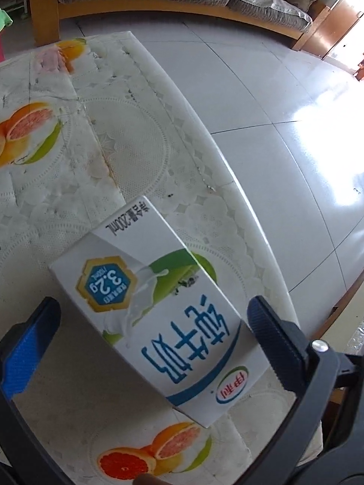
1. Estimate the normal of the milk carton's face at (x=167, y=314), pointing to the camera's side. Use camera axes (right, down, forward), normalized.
(0.32, -0.16, -0.93)
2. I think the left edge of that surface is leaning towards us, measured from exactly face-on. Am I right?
Yep
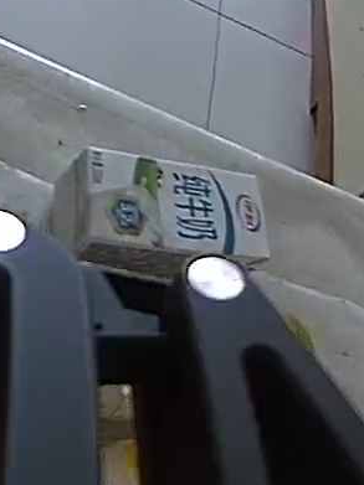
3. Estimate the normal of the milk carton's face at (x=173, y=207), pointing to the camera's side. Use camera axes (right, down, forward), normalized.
(0.54, -0.43, -0.73)
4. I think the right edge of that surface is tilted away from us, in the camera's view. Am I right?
Yep
